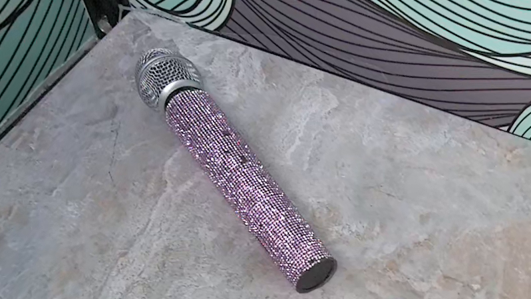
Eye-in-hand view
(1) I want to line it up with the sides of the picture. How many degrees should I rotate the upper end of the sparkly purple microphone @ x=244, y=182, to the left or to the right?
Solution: Turn it right by 37°.
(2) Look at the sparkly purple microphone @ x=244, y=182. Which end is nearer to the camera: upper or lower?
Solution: Lower.
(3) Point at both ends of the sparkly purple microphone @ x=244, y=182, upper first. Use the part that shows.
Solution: x=147, y=52 and x=321, y=285
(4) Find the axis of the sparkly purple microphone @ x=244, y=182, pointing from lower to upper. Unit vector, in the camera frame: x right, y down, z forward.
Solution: x=-0.47, y=-0.60, z=0.65
